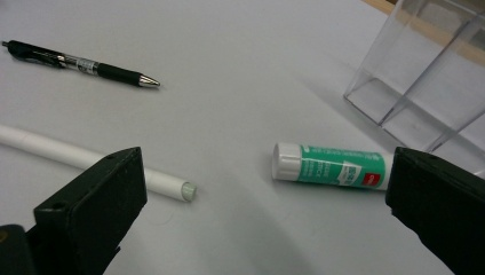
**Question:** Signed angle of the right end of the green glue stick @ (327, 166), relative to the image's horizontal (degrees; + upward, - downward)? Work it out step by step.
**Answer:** Ends: right (391, 174); left (272, 160)
Result: -7

